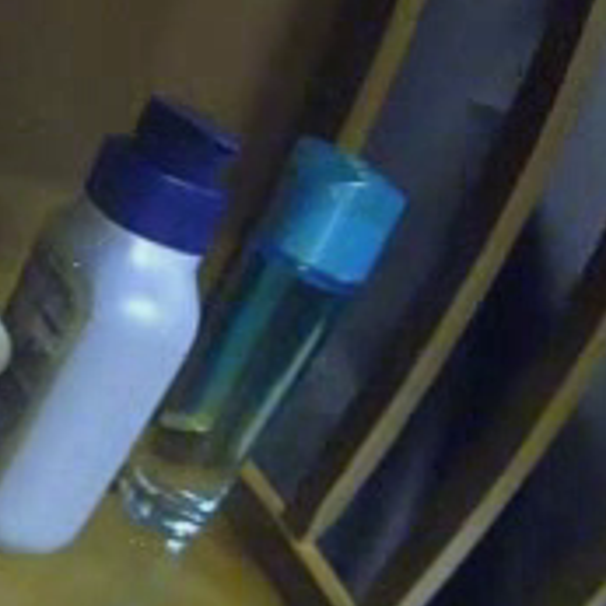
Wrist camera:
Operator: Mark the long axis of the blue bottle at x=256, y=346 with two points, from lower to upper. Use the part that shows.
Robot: x=140, y=530 and x=354, y=157
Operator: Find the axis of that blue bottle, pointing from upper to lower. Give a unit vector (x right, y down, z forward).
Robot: x=-0.47, y=0.83, z=0.30
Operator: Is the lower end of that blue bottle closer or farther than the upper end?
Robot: Farther.
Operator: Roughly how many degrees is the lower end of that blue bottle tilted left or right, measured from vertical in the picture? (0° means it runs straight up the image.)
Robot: Left by 30°.
